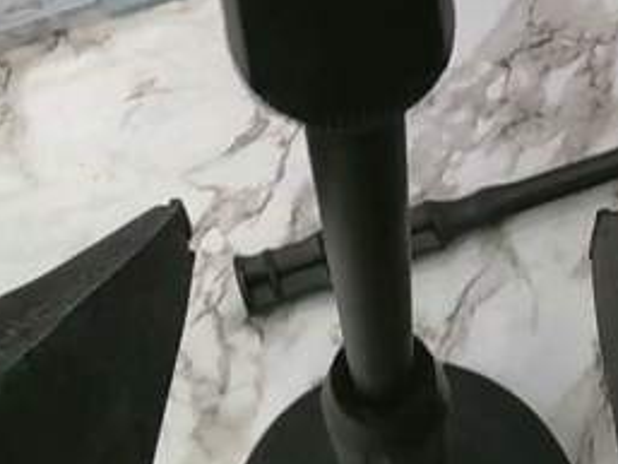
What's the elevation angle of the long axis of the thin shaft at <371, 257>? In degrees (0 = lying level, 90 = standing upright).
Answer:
87°.
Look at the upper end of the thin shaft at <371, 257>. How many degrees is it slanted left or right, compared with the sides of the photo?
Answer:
5° left.
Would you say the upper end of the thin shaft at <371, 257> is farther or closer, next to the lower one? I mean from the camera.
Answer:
Closer.
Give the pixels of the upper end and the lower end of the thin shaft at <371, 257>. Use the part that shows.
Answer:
<359, 120> and <385, 400>
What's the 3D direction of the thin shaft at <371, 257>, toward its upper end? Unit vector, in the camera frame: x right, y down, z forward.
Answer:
[-0.10, -0.49, -0.86]
